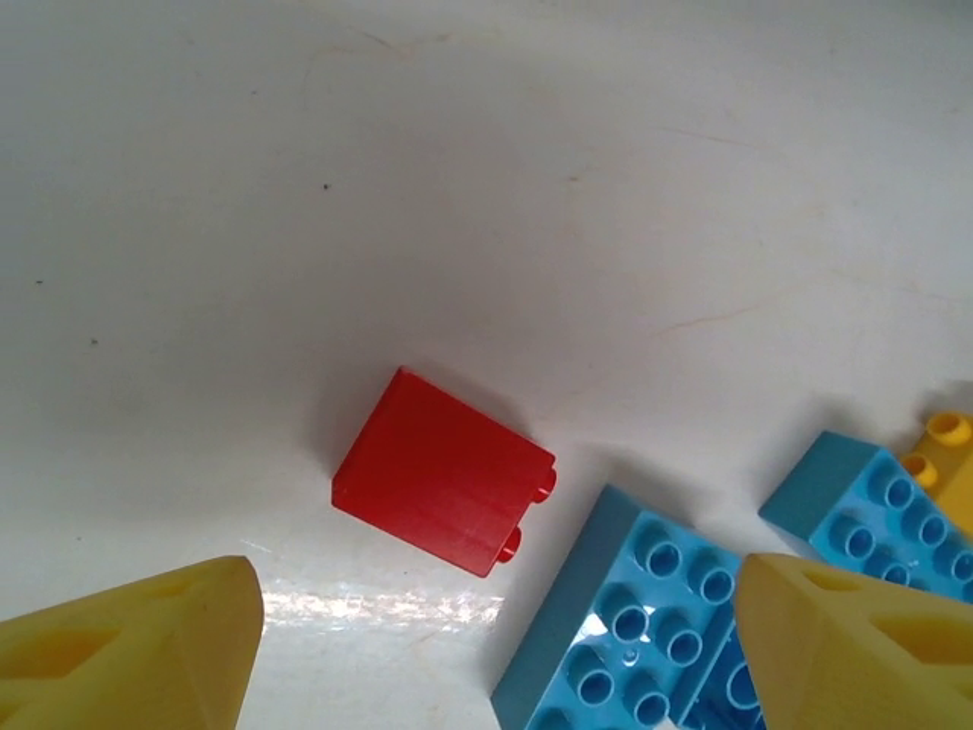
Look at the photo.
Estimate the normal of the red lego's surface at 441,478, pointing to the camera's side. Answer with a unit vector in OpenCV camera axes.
(0.23, 0.12, -0.97)
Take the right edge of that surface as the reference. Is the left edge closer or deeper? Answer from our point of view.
closer
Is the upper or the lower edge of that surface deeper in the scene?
lower
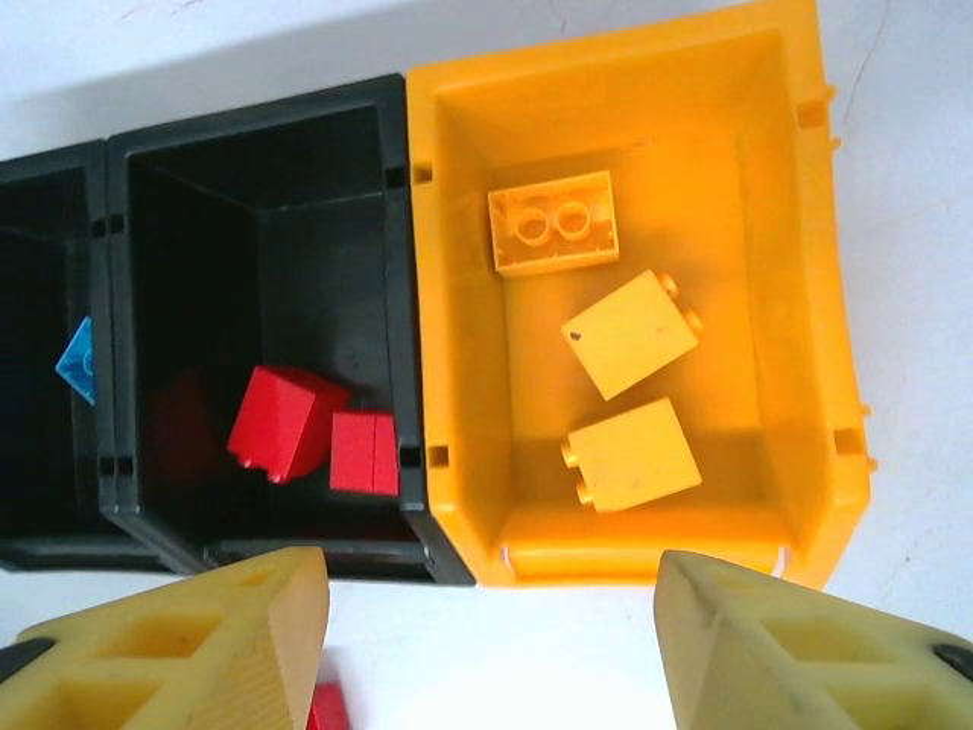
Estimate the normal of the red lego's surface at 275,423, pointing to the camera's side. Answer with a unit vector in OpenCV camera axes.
(-0.24, -0.03, -0.97)
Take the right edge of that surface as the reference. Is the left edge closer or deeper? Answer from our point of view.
deeper
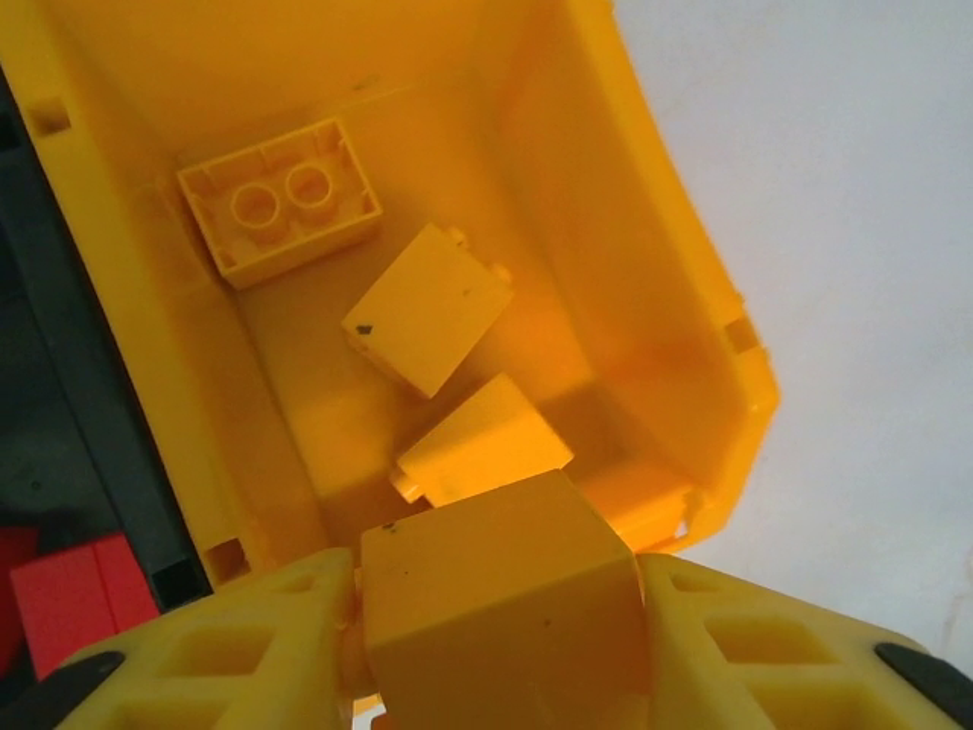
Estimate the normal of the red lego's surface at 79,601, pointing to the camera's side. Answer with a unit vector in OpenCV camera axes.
(0.16, -0.07, -0.98)
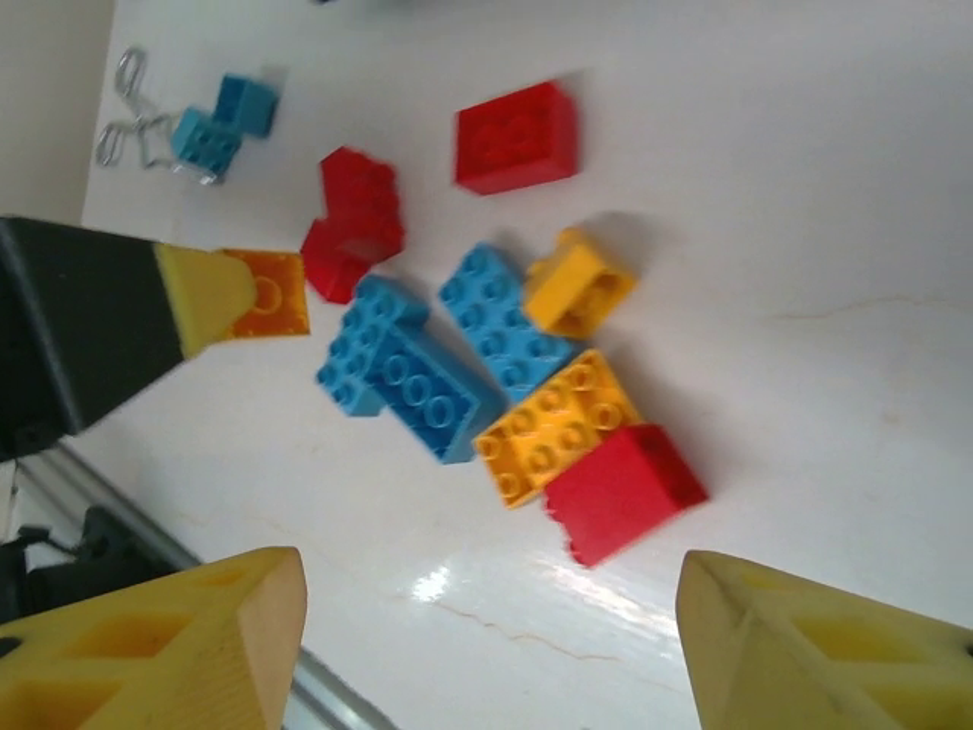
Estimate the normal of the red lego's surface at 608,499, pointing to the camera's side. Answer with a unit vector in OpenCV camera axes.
(-0.62, -0.07, -0.78)
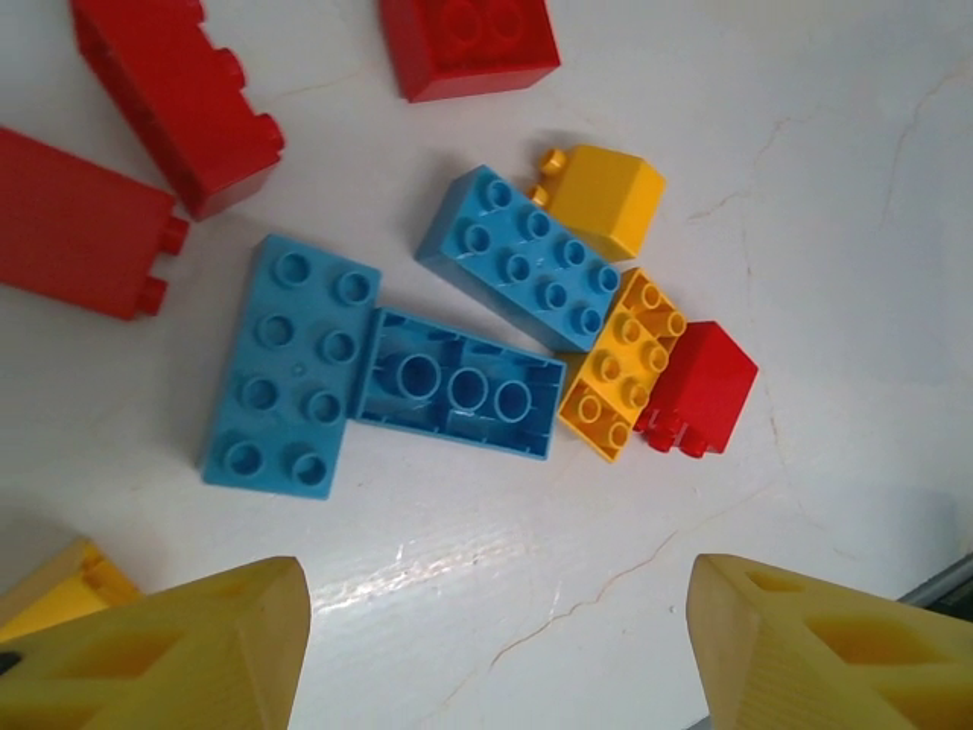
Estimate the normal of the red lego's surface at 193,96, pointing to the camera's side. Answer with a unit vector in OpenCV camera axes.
(0.50, 0.01, -0.87)
